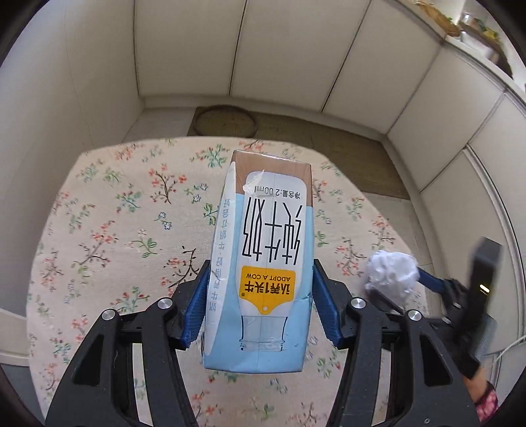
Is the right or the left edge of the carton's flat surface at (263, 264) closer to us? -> left
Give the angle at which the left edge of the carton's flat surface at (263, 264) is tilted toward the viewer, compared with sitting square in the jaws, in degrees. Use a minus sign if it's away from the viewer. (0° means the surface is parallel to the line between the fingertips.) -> 10
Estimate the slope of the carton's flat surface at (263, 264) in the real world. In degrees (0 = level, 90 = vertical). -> 10 degrees
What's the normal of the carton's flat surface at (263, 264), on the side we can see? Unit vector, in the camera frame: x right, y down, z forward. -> (0.19, -0.30, -0.94)
